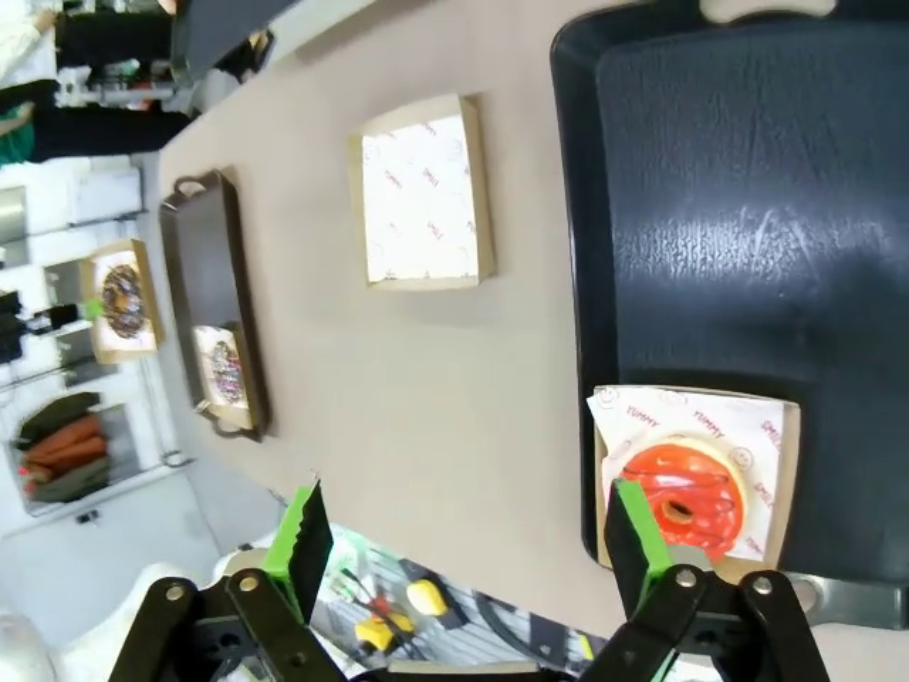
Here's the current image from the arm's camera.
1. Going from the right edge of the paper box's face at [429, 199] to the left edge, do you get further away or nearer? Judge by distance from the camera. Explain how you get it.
Normal (right, down, forward): x=-0.63, y=0.25, z=-0.73
Result: Further away.
